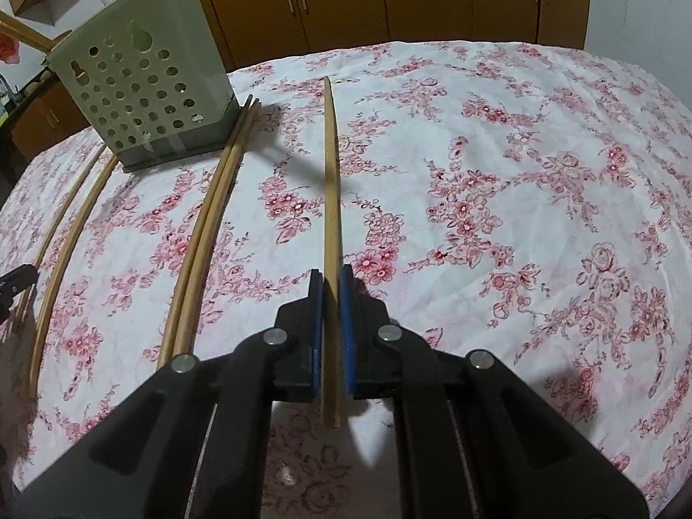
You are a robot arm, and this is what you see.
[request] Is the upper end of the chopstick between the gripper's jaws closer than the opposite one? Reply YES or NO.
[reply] NO
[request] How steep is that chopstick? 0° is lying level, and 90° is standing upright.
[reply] 1 deg
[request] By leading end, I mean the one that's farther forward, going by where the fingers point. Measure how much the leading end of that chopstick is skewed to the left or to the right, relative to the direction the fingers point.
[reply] 0 deg
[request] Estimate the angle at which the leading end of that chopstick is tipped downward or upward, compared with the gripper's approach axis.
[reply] up by 34 deg
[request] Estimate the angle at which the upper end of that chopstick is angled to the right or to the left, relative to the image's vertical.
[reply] 0 deg
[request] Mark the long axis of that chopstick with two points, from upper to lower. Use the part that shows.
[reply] (330, 76) and (333, 428)
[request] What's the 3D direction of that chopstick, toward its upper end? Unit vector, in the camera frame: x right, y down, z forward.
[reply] [-0.03, -0.86, 0.51]
